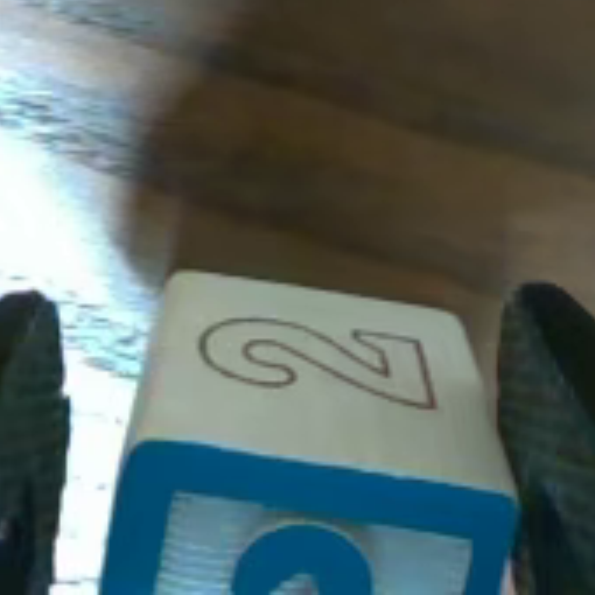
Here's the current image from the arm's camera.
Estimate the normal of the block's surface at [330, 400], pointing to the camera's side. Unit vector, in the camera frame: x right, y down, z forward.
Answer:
[0.18, -0.89, -0.41]
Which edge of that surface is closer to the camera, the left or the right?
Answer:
The left edge.
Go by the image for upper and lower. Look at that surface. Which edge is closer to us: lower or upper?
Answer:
The lower edge.
